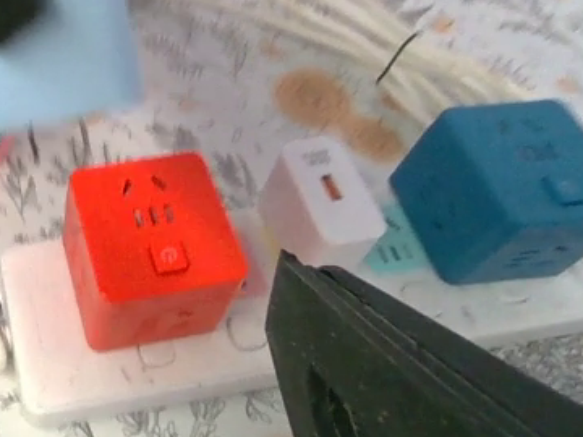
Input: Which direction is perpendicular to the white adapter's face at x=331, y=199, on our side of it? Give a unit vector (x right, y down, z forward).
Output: x=0.26, y=-0.47, z=-0.85
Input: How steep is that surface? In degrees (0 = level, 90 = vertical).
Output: 3°.
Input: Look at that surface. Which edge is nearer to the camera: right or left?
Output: The left edge.
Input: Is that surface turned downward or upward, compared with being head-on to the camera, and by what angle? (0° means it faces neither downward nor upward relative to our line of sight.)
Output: 31° upward.
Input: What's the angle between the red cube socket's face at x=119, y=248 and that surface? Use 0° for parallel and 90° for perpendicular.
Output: 2°.
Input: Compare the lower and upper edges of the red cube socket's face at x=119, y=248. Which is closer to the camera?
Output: The lower edge.
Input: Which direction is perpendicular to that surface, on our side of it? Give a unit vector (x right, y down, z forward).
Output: x=0.29, y=-0.47, z=-0.84
